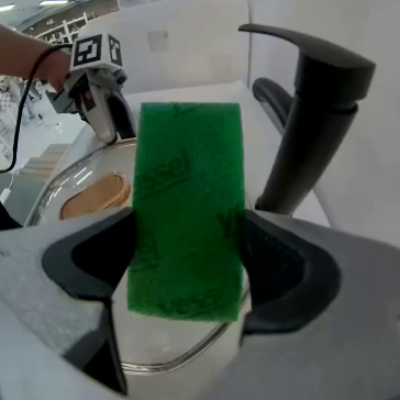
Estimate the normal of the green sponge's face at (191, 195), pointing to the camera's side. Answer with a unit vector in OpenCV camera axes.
(0.02, 0.14, -0.99)
